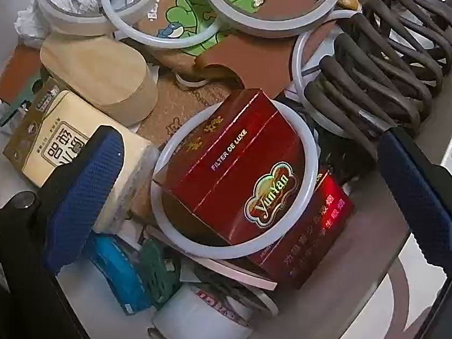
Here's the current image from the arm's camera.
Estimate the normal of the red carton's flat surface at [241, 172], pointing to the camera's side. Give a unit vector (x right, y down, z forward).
x=0.47, y=0.14, z=-0.87
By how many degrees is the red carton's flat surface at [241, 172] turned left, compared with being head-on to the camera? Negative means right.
-31
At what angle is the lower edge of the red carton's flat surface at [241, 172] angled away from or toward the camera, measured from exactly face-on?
away by 10°
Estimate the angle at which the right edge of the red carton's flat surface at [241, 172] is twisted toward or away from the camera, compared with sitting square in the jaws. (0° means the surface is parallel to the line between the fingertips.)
away by 32°
